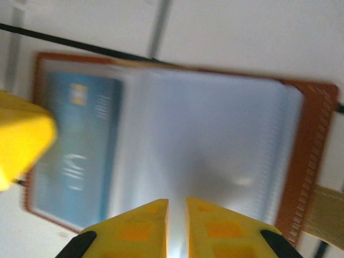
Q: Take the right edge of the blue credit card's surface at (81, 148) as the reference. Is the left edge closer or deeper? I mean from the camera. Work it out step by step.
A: Normal (right, down, forward): (-0.36, 0.06, -0.93)
Result: Deeper
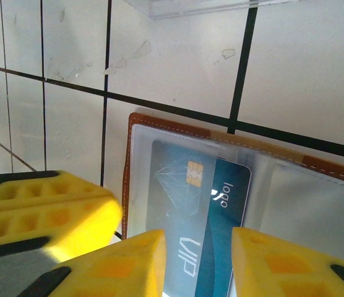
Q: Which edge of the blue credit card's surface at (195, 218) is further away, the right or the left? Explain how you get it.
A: Normal (right, down, forward): (-0.66, 0.11, -0.75)
Result: The left edge
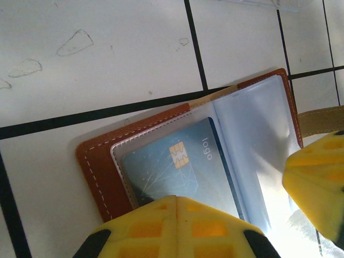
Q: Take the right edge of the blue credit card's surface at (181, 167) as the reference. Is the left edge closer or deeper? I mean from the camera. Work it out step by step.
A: Normal (right, down, forward): (0.51, -0.06, -0.86)
Result: Closer
